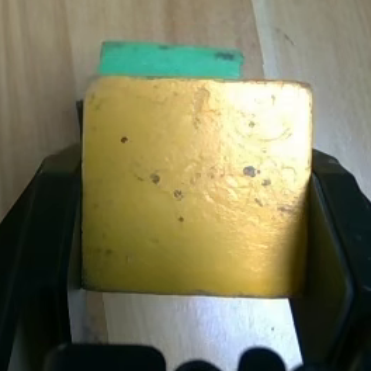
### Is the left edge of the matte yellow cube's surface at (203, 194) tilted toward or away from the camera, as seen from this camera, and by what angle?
4° toward

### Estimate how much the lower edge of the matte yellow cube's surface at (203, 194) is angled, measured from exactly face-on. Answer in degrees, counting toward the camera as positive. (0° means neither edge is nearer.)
-5

